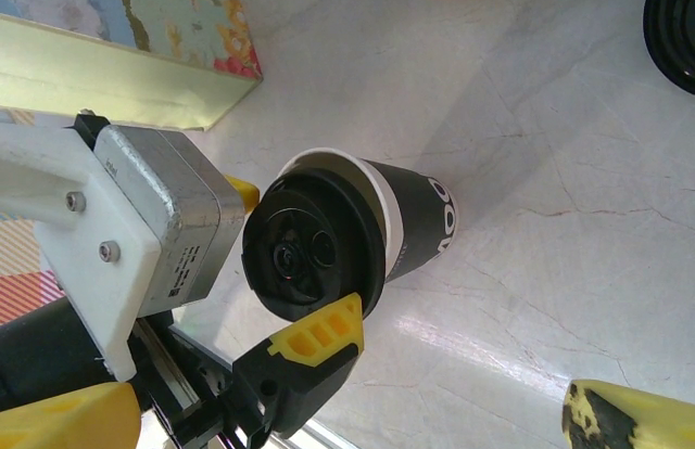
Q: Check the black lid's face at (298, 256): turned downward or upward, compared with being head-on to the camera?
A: down
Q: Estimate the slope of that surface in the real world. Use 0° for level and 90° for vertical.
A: 8 degrees
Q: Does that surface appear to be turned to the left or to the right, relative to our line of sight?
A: left
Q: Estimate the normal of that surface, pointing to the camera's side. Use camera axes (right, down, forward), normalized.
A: (-0.55, 0.16, -0.82)
